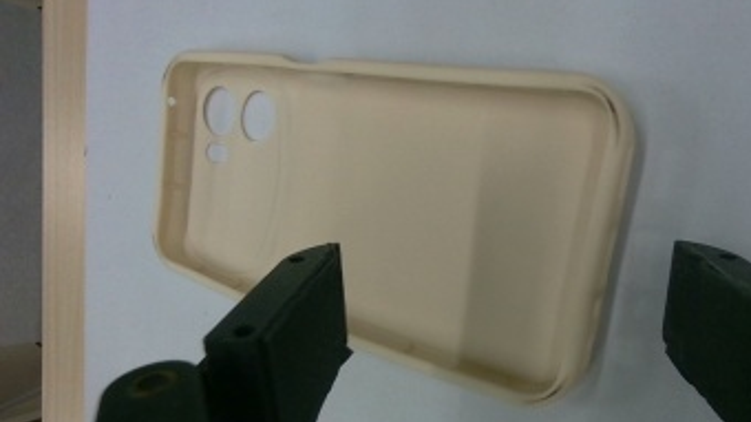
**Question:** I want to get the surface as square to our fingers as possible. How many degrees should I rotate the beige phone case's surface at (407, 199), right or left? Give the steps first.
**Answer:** Normal (right, down, forward): [-0.62, 0.00, -0.79]
Fingers: [0.18, -0.25, 0.95]
Result: turn it right by 28°

